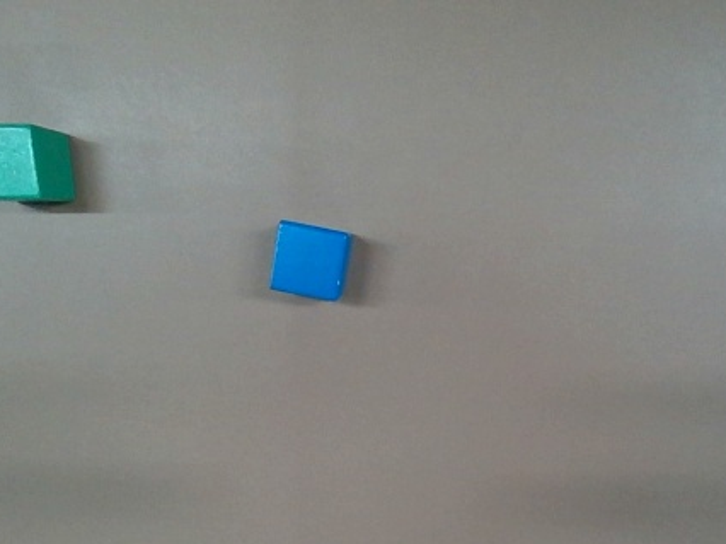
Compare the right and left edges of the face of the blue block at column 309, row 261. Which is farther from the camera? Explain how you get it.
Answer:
Normal (right, down, forward): x=-0.13, y=0.04, z=-0.99
Result: The left edge.
